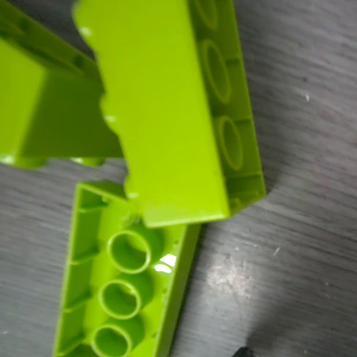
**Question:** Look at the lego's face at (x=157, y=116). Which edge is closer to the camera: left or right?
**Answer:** The right edge.

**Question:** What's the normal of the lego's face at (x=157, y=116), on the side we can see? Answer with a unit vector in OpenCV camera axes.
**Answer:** [-0.51, 0.09, -0.86]

